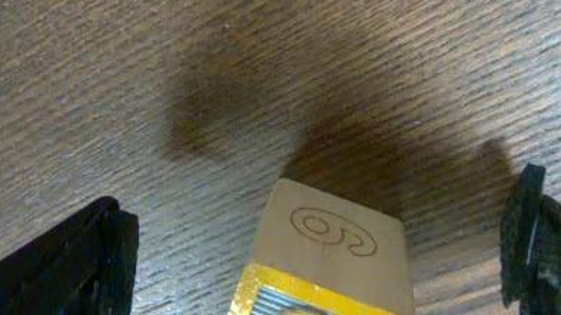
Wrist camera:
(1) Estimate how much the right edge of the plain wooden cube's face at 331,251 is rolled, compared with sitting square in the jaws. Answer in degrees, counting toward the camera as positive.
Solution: -19
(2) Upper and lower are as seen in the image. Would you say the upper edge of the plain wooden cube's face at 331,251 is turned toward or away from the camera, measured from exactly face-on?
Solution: away from the camera
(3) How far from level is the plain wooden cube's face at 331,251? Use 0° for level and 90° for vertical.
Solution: 89 deg
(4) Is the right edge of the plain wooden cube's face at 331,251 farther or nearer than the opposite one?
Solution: farther
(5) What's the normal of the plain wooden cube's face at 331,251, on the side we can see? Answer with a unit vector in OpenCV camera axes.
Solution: (0.31, -0.83, -0.45)
